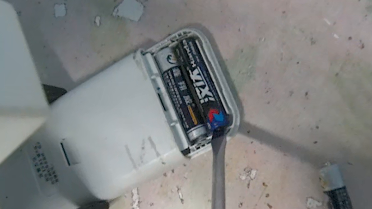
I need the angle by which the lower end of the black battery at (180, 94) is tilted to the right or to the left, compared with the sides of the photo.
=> 23 deg right
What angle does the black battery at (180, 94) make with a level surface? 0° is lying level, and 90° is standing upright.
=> 4 deg
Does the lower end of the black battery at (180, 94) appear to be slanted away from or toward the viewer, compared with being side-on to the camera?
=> toward
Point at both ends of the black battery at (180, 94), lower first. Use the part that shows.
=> (198, 138) and (161, 49)
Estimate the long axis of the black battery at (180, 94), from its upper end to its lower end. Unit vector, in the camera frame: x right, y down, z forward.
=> (0.39, 0.87, -0.30)
